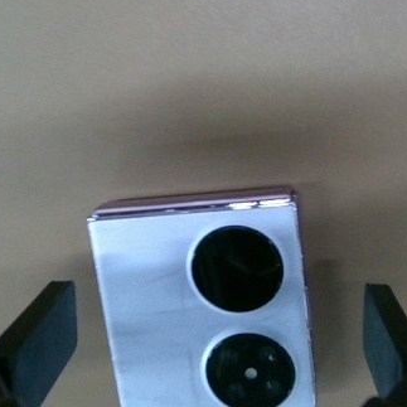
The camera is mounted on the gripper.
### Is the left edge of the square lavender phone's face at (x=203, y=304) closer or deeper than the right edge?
Deeper.

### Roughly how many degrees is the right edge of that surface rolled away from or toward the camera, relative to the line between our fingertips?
Toward by 5 deg.

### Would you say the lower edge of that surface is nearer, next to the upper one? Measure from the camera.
No.

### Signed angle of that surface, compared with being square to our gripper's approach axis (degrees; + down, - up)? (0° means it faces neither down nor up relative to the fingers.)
2

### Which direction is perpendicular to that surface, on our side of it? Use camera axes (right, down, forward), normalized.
[-0.19, 0.30, -0.93]

